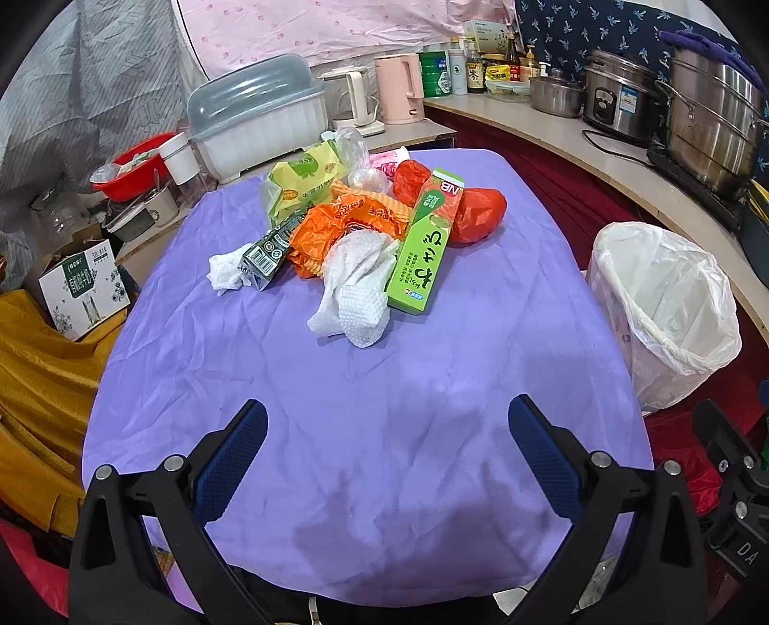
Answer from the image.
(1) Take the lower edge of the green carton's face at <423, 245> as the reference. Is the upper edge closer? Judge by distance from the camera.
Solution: Nope.
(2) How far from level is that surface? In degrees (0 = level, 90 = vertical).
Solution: 32°.
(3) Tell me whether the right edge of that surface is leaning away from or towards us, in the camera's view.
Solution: Away from us.
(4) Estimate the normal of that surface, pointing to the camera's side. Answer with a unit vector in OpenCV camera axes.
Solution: x=0.14, y=-0.16, z=-0.98
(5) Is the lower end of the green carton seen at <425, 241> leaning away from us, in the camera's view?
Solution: Nope.
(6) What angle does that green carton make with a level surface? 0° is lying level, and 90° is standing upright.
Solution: 22°.
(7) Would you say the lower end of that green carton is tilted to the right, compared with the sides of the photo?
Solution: Nope.
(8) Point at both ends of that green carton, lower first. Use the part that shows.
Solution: <400, 309> and <449, 172>
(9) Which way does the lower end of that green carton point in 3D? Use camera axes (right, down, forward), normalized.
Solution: x=-0.34, y=0.92, z=-0.20
